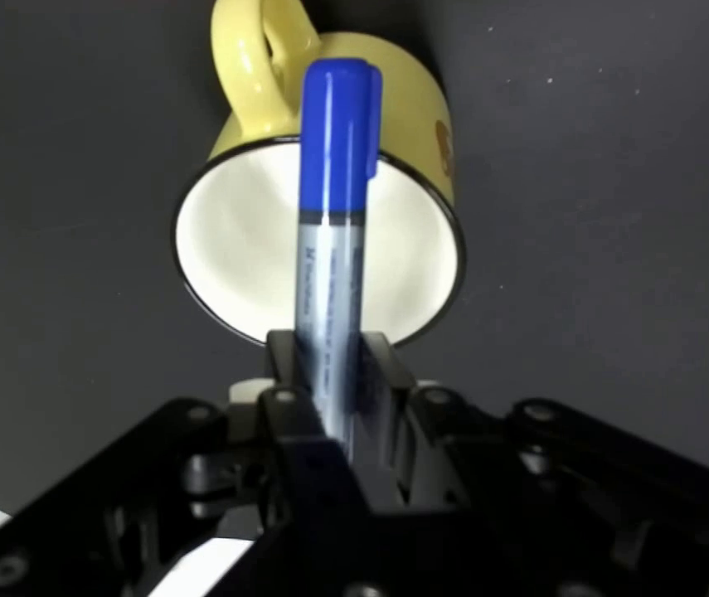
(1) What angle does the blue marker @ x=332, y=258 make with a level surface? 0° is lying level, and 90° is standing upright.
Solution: 34°.
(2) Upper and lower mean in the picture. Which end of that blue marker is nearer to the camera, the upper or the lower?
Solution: The upper end.
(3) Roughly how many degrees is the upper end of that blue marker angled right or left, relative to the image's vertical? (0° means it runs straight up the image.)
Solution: Right by 2°.
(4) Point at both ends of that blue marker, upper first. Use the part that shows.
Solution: x=340, y=58 and x=325, y=448
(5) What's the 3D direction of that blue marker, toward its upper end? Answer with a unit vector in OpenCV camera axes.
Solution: [0.04, -0.98, -0.21]
